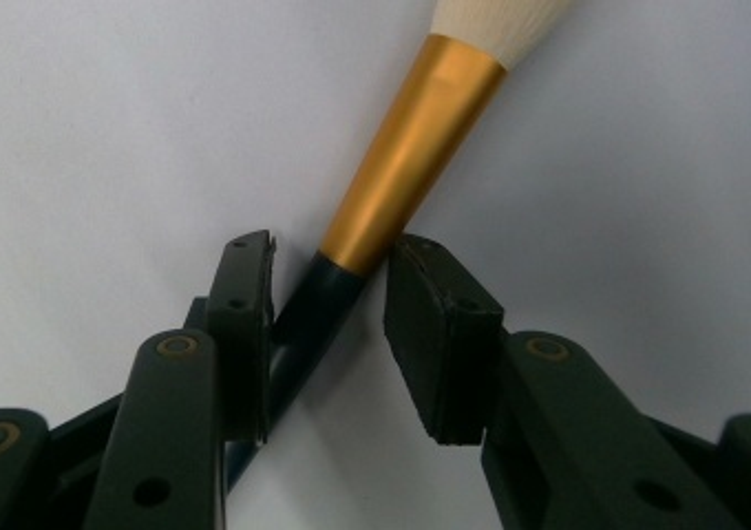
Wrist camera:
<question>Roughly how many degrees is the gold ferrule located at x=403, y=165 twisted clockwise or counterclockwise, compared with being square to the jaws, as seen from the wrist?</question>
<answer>CW by 28°</answer>
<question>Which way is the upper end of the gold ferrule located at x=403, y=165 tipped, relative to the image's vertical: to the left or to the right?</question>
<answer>Right</answer>
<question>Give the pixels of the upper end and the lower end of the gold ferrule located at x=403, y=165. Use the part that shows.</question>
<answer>x=474, y=47 and x=342, y=267</answer>
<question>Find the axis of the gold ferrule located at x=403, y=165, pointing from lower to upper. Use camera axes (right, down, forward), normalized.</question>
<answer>(0.52, -0.83, -0.19)</answer>
